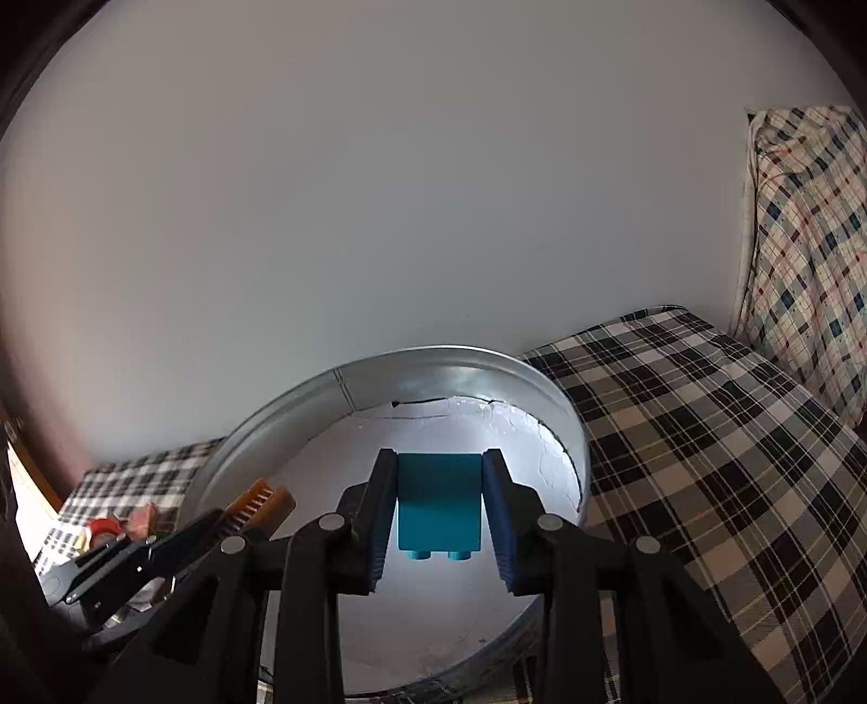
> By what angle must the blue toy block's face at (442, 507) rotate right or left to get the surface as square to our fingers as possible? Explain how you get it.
Normal (right, down, forward): x=-0.02, y=-0.25, z=-0.97
Fingers: x=0.01, y=-0.19, z=0.98
Result: turn it right by 1°
